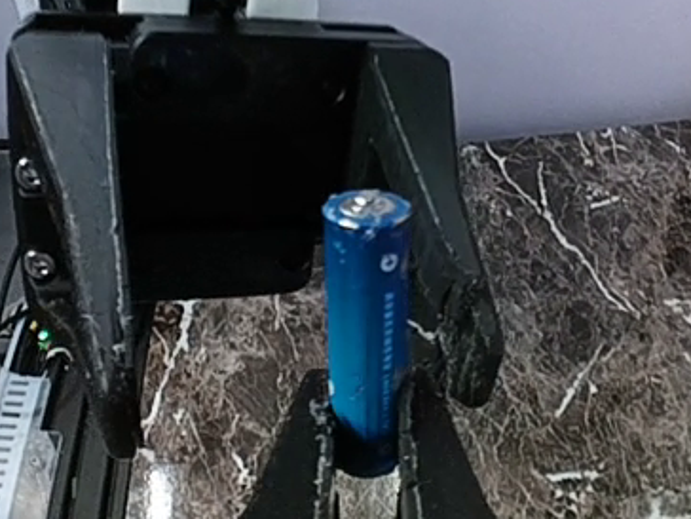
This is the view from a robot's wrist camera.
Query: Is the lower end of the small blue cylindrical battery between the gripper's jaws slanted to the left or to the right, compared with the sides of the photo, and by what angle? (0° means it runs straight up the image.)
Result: 2° left
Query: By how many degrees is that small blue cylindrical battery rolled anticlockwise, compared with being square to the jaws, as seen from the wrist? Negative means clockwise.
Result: -2
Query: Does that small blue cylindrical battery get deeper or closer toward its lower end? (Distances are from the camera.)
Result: Deeper
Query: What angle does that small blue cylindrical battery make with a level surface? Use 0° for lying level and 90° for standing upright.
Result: 74°
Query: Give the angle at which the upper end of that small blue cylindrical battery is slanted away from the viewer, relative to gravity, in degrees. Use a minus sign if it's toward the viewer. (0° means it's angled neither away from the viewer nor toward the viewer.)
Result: 16
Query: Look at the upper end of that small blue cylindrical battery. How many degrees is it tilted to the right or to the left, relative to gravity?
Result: 2° right
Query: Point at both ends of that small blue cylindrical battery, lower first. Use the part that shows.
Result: x=363, y=476 and x=373, y=191
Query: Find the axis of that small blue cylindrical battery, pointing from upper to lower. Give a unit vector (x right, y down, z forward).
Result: x=-0.01, y=0.87, z=0.50
